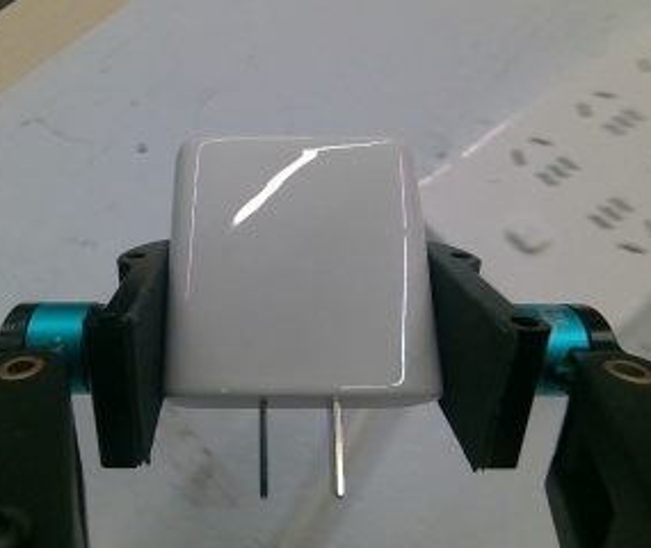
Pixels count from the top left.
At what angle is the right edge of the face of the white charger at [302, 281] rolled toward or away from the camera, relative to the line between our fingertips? Toward by 3 degrees.
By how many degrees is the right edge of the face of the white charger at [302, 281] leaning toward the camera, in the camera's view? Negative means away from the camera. -3
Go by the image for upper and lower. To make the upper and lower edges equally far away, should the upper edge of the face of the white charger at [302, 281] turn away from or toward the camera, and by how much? Turn it toward the camera by 18 degrees.
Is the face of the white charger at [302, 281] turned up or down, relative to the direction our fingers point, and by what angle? Up by 36 degrees.
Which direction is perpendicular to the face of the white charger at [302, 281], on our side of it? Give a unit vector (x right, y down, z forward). x=0.10, y=-0.32, z=-0.94
